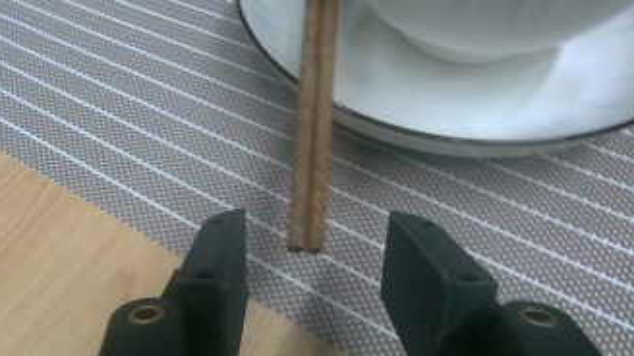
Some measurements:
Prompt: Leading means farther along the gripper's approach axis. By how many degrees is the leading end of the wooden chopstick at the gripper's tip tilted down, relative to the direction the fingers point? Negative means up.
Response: -54

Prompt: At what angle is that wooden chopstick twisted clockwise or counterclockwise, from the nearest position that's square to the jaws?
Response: 5° clockwise

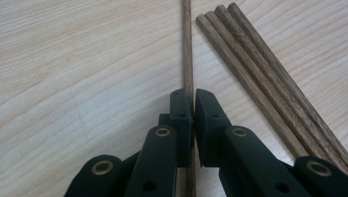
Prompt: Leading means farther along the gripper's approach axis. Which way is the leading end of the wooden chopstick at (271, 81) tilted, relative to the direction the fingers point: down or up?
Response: up

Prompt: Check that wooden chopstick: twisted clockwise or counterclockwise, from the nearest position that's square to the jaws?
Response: counterclockwise

